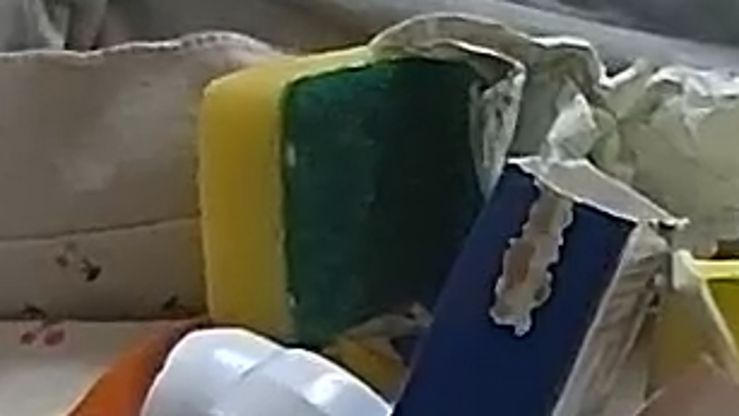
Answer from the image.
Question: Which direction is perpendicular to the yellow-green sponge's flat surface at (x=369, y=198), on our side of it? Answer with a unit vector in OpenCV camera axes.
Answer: x=0.62, y=0.11, z=-0.78

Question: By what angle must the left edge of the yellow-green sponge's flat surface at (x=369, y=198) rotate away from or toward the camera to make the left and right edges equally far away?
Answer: Turn it away from the camera by 38 degrees.

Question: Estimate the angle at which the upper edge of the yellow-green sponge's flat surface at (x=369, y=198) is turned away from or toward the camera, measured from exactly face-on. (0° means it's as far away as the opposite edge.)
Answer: Toward by 7 degrees.

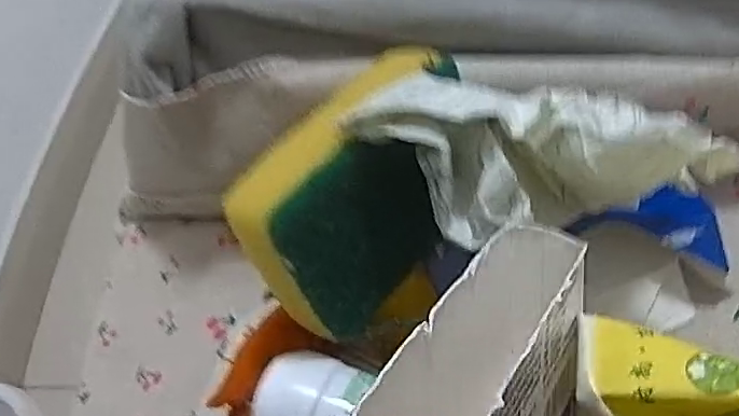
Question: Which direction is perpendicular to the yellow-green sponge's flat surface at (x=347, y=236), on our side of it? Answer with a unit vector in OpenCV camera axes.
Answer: x=0.54, y=0.33, z=-0.78

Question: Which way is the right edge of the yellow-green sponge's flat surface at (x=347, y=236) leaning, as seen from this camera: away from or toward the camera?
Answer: Away.

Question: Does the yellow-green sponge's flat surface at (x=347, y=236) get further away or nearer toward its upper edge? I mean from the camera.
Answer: Nearer.

